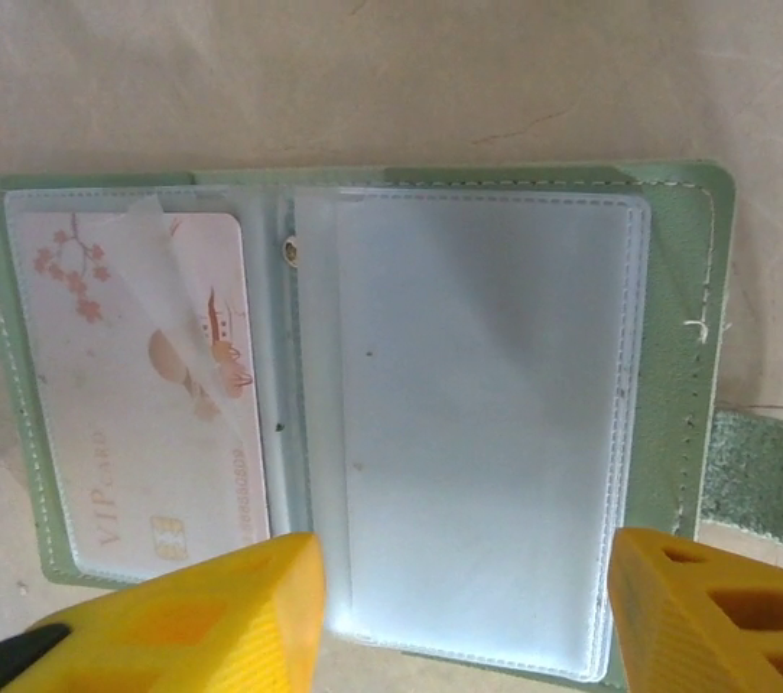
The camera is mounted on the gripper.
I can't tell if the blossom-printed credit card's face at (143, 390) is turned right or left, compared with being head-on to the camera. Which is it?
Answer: left
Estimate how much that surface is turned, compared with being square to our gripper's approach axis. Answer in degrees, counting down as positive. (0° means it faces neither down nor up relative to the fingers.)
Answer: -12
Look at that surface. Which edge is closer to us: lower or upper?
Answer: the upper edge
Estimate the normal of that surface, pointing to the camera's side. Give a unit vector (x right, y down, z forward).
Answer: x=-0.34, y=0.23, z=-0.91
